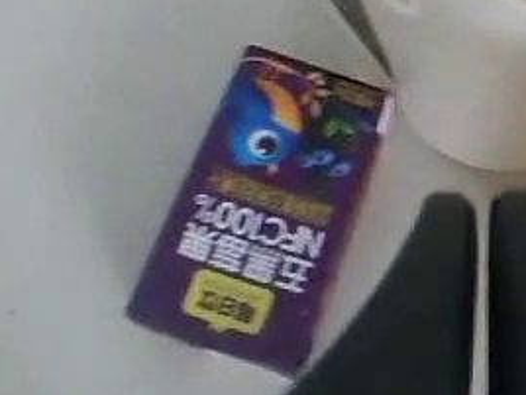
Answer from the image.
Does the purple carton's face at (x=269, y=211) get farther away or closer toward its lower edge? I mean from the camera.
closer
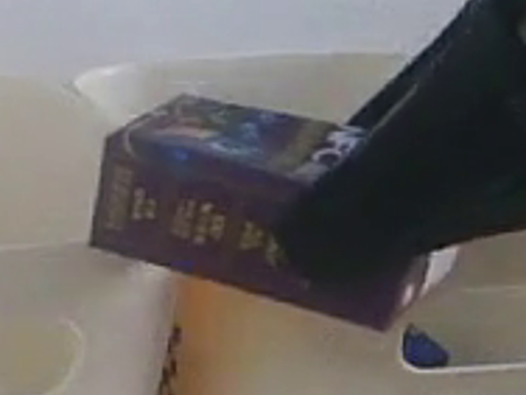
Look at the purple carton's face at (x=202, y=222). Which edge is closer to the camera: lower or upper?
upper
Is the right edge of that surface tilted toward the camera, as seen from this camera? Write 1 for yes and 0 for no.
1
